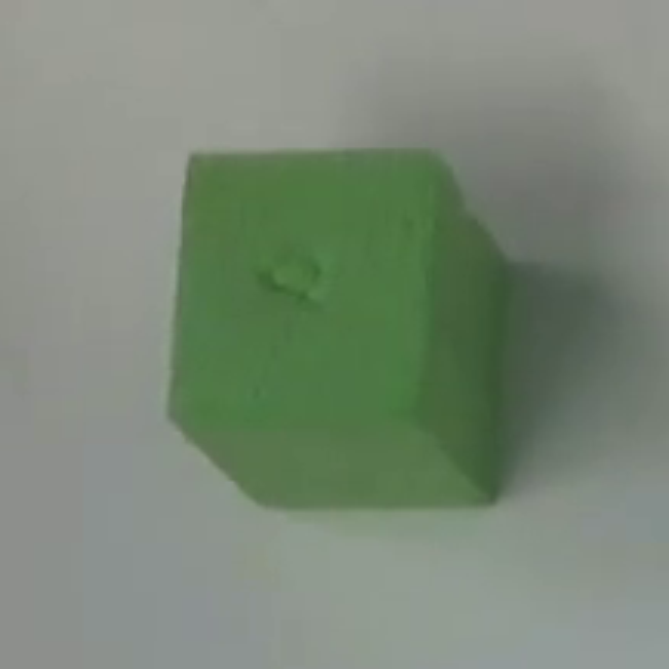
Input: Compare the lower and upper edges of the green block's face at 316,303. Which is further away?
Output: the upper edge
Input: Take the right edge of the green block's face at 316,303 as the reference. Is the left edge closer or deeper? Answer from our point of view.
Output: deeper
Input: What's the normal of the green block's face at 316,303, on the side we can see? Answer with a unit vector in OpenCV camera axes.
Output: [-0.31, -0.36, -0.88]
